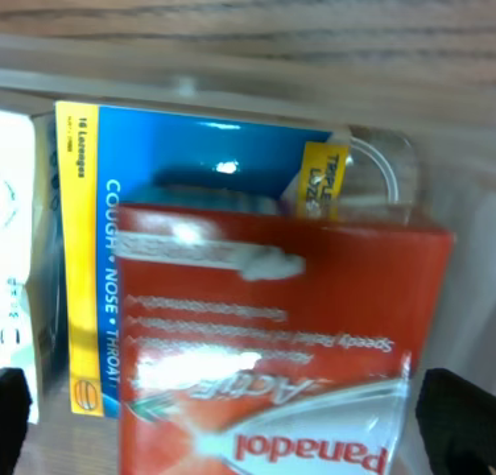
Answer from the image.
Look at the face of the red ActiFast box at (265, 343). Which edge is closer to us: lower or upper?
Upper.
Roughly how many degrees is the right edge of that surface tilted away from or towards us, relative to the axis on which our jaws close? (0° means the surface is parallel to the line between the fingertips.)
Towards by 1°.
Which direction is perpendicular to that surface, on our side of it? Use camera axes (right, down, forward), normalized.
[0.04, 0.26, -0.96]
